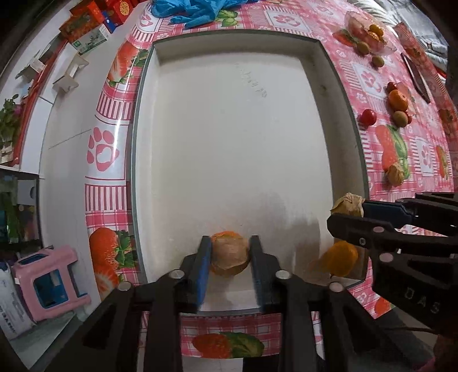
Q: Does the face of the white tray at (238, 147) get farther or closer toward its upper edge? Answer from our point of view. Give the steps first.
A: Normal (right, down, forward): (-0.01, -0.09, -1.00)
Result: farther
